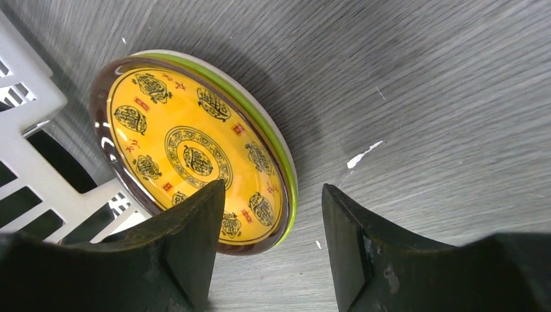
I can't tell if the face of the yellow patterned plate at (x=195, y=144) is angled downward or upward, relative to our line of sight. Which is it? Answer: Downward.
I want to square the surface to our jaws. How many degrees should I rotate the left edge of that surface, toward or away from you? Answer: Turn it 24° toward me.
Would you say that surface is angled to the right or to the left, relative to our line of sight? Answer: To the left.
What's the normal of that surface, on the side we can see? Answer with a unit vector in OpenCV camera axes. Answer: [-0.41, 0.56, -0.72]
